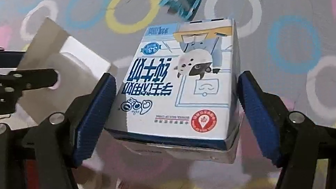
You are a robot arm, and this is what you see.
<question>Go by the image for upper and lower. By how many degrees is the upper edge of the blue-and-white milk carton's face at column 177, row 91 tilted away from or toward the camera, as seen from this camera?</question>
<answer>Away by 26°</answer>
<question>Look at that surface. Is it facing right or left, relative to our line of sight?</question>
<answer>Left</answer>
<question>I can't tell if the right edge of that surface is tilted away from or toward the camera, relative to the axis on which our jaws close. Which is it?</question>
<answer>Toward</answer>
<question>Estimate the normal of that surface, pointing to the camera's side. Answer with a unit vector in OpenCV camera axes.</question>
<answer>(-0.30, -0.42, -0.86)</answer>
